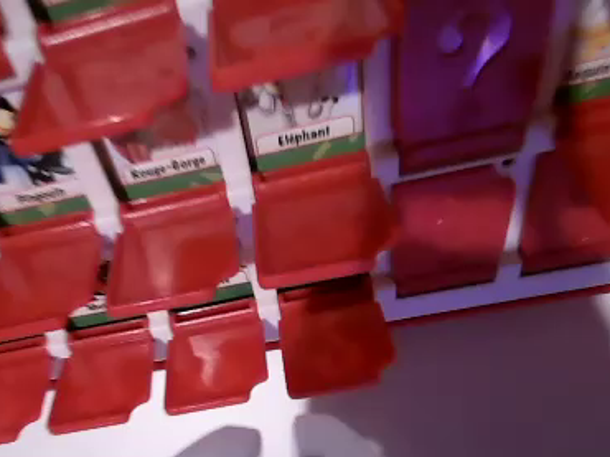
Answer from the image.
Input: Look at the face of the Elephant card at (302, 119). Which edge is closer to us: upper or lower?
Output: upper
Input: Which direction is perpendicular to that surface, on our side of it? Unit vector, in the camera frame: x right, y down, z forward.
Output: (0.11, 0.64, -0.76)
